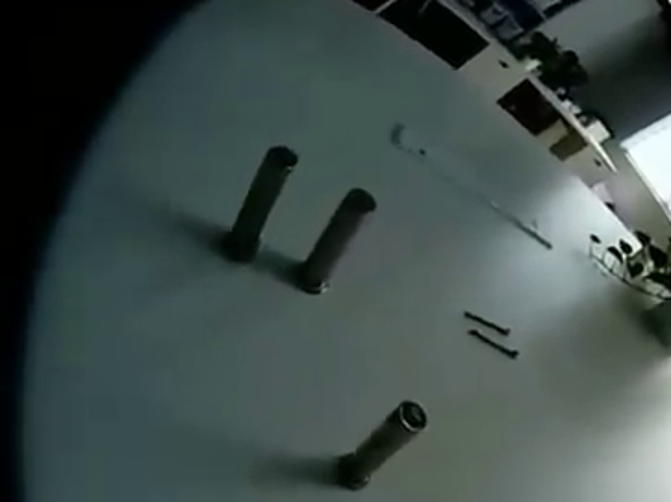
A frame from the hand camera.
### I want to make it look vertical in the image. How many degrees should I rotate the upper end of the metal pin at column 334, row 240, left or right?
turn it left by 31 degrees

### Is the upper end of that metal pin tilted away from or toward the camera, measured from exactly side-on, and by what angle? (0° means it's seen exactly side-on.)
toward the camera by 35 degrees

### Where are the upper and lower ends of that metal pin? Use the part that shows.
column 366, row 191 and column 306, row 291

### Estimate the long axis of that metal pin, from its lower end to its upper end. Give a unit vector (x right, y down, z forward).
[0.41, -0.70, -0.59]

